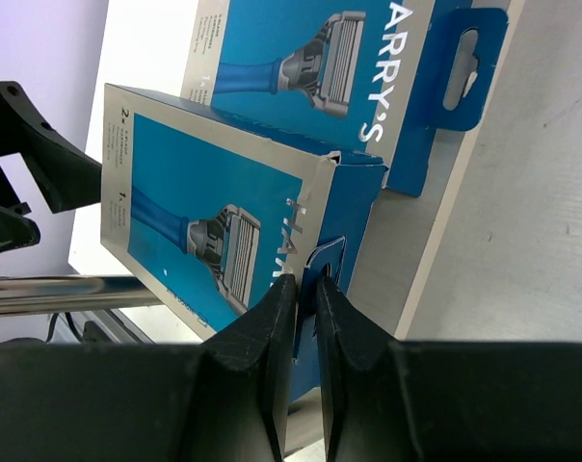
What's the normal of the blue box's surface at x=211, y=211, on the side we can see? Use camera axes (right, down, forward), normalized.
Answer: x=-0.68, y=0.12, z=-0.72
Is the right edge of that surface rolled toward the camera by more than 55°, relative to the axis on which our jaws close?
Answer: no
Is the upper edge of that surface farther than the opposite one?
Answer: no
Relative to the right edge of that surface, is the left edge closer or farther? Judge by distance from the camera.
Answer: farther
